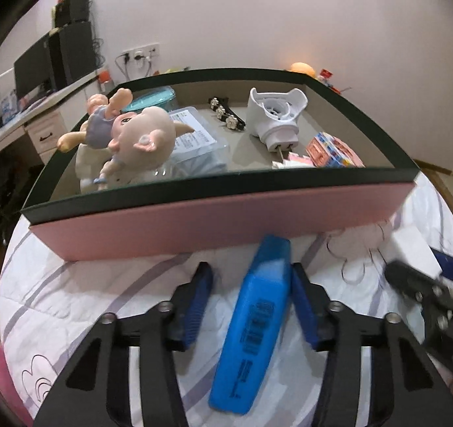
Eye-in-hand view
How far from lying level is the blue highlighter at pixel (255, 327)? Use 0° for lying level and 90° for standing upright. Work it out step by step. Ends: lower (227, 412); upper (278, 237)
Axis, upper to lower (right, down, forward): (-0.33, 0.75, -0.57)
Up: (-0.02, -0.60, -0.80)
Result: 0 deg
